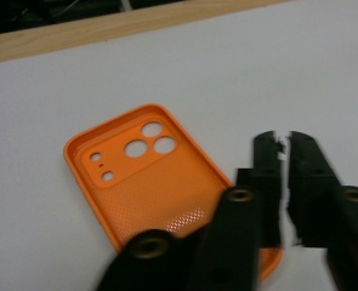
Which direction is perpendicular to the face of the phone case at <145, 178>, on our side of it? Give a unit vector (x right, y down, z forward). (-0.15, -0.60, -0.79)
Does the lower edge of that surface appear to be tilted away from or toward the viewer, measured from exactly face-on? Toward.
